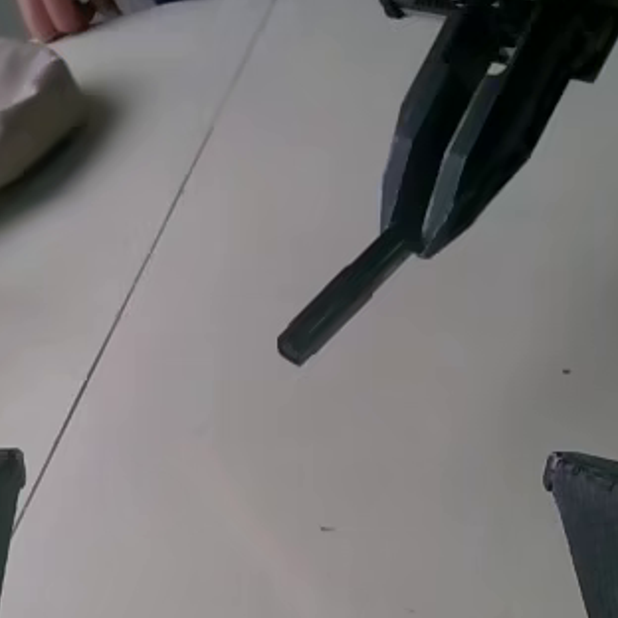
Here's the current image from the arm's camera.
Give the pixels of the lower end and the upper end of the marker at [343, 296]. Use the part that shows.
[284, 357] and [405, 233]
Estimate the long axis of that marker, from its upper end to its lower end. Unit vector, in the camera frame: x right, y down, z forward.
x=-0.68, y=0.70, z=-0.20
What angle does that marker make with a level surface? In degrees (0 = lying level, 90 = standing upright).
15°
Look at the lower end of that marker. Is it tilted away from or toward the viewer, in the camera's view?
toward
